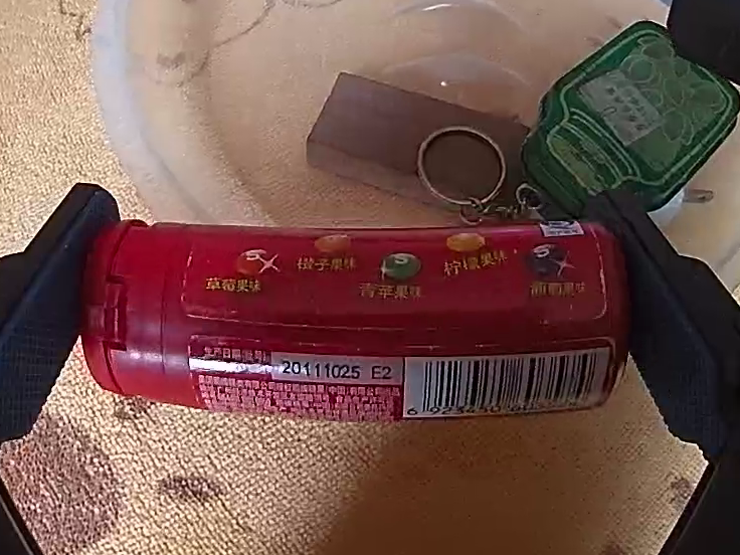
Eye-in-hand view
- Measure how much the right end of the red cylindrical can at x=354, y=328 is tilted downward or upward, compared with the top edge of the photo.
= downward by 1 degree
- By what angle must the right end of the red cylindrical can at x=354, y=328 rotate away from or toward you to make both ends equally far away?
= turn it away from me by 3 degrees
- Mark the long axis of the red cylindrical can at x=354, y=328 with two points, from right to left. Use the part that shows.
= x=629, y=313 and x=81, y=301
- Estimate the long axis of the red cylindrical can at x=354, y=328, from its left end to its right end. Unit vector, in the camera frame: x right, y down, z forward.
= (1.00, 0.02, -0.02)
